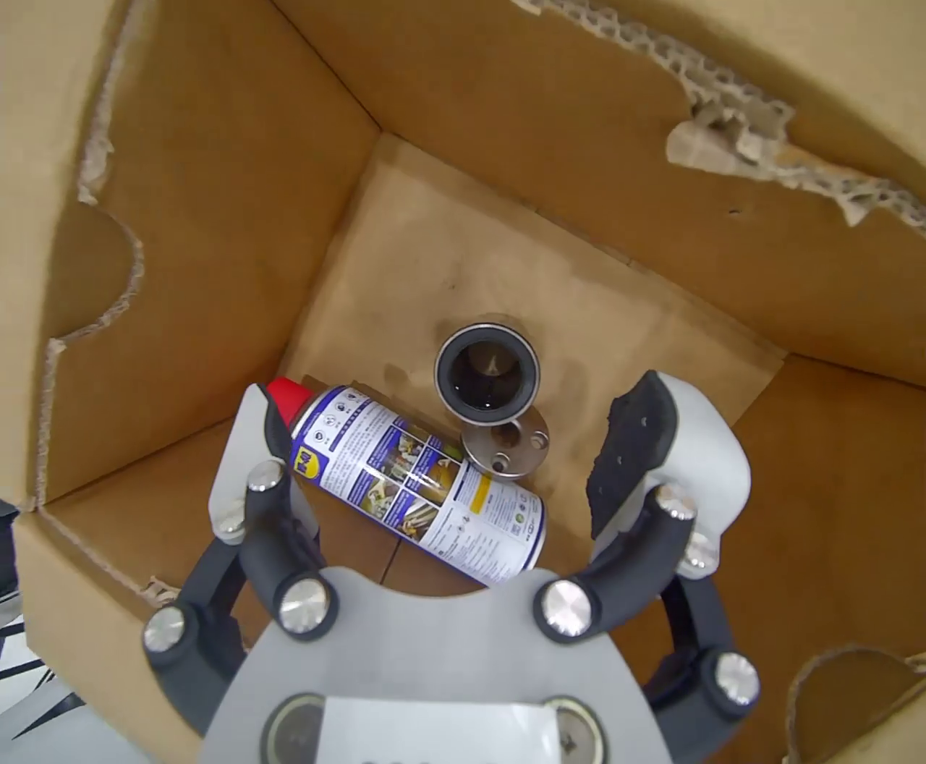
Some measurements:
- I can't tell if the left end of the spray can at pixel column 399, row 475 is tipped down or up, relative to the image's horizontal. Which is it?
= up
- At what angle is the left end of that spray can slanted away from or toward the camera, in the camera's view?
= away from the camera by 2 degrees
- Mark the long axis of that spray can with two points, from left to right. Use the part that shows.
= column 265, row 390 and column 537, row 559
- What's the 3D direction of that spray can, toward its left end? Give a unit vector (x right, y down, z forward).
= [-0.86, -0.52, 0.01]
